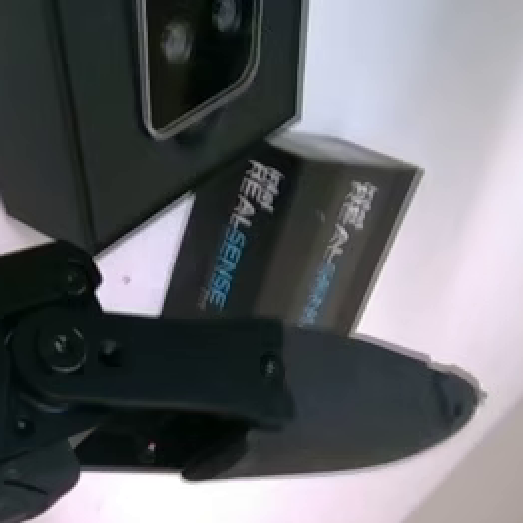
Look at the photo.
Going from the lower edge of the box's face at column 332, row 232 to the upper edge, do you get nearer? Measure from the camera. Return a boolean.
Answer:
True
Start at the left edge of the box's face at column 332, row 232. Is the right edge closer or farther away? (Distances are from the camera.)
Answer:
Farther away
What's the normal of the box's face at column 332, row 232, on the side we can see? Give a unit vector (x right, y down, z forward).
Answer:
(0.76, 0.38, -0.52)
